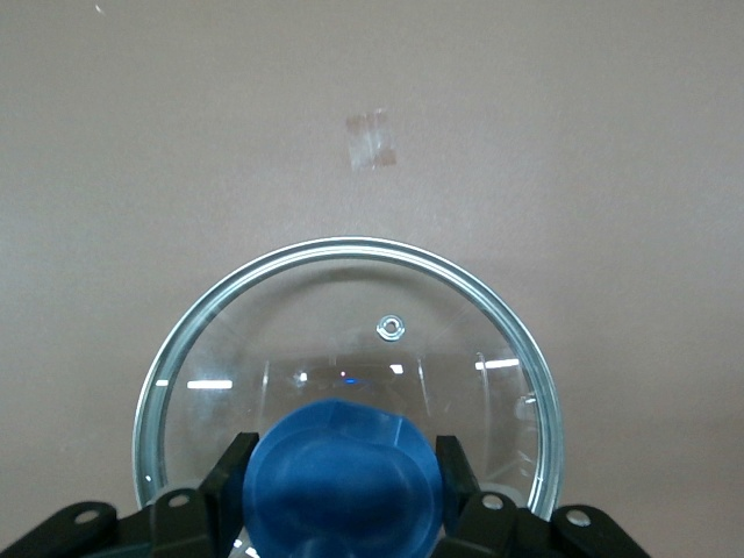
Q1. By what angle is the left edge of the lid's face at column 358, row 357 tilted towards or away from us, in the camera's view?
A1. Away by 1°.

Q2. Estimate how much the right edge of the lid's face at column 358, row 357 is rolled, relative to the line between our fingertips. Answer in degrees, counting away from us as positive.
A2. 1

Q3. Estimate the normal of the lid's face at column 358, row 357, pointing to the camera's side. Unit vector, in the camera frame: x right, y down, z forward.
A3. [0.01, -0.01, -1.00]

